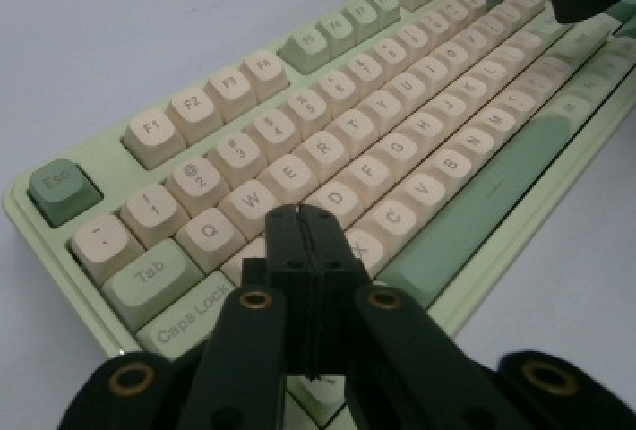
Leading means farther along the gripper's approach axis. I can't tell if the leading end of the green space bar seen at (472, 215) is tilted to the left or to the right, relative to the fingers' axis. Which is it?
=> To the right
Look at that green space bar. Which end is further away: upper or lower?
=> The upper end
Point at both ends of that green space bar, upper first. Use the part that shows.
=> (561, 118) and (398, 297)
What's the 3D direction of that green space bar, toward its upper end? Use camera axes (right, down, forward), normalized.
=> [0.66, -0.56, 0.49]
